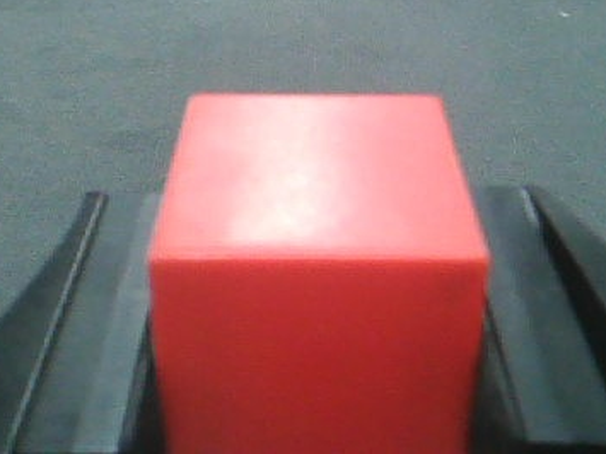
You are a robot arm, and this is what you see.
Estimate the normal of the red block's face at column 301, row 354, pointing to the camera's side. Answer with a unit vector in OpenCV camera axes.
x=-0.02, y=0.57, z=-0.82
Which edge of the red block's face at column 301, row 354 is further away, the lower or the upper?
Lower
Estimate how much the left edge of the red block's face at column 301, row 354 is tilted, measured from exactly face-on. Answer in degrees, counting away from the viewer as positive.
2
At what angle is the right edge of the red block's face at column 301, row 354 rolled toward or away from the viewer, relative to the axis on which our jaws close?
2 degrees toward
